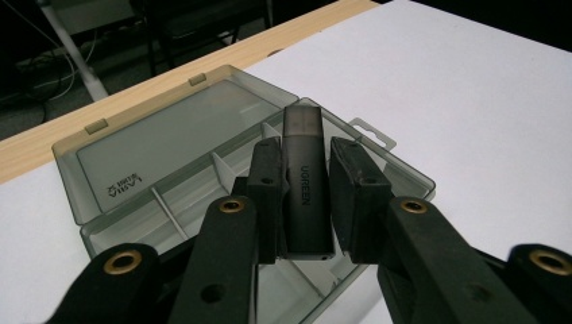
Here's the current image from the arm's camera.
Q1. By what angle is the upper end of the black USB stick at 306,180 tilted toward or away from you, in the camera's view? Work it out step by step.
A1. Ends: upper 301,105; lower 310,259
Axis, lower to upper (right, down, forward): [-0.02, -0.87, 0.48]
Result: Away from me by 27 deg

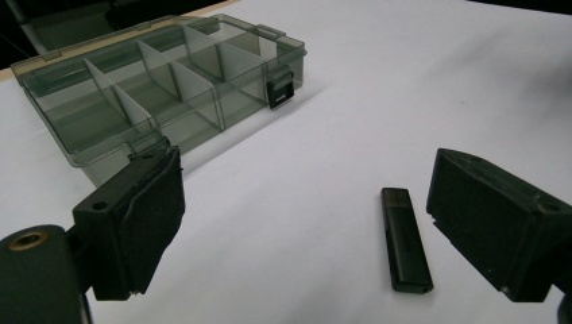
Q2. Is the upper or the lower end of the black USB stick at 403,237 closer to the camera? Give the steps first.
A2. Ends: lower 414,293; upper 393,186
Axis, upper to lower (right, down, forward): [-0.11, 0.68, -0.72]
Result: The lower end

